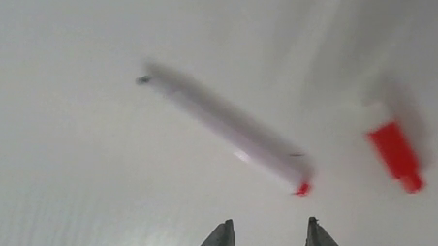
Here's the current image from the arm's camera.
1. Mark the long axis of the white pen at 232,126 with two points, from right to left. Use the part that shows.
314,183 and 145,65
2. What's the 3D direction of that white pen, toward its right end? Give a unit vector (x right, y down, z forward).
x=0.82, y=0.57, z=-0.03
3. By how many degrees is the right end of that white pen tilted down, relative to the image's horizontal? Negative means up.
35
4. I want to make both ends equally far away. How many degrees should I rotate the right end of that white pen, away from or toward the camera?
0 degrees.
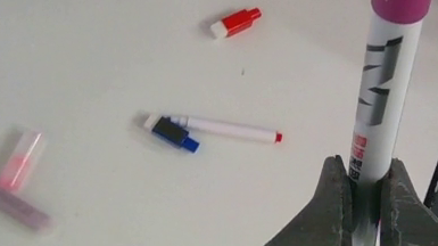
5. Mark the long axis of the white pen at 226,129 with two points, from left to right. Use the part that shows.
167,119 and 282,138
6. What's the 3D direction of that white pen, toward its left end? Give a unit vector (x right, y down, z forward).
x=-0.98, y=-0.18, z=-0.03
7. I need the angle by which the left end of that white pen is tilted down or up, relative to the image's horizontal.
Up by 10 degrees.
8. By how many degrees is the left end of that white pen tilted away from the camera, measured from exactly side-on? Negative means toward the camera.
-3
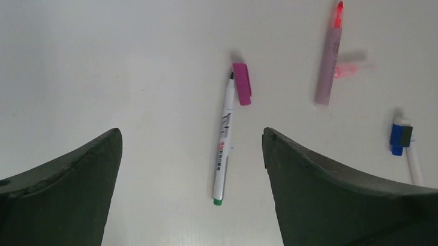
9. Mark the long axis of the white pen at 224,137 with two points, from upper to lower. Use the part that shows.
232,72 and 217,205
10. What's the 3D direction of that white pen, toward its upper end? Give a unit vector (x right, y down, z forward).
x=0.11, y=-0.97, z=-0.21
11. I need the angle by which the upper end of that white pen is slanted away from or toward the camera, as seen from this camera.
Toward by 16 degrees.
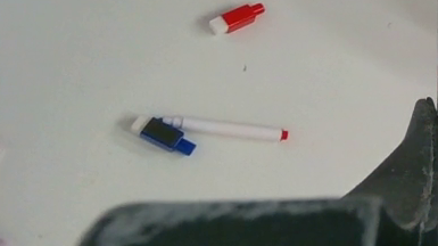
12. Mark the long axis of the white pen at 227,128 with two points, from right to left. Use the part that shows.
288,135 and 160,121
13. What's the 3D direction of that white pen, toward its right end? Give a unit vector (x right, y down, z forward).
x=0.99, y=0.16, z=0.03
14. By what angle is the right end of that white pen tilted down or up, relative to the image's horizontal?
Down by 7 degrees.
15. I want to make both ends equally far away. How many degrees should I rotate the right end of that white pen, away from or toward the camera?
Turn it toward the camera by 3 degrees.
